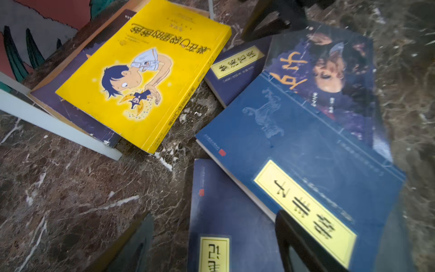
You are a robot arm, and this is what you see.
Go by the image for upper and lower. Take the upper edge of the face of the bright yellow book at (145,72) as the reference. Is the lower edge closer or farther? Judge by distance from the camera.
closer
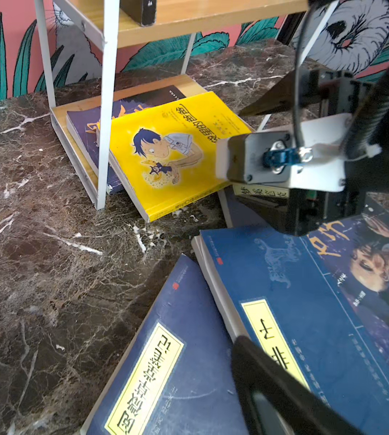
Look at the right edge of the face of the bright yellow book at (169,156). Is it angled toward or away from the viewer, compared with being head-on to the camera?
away
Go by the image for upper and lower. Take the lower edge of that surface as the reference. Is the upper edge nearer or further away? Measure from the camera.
further away
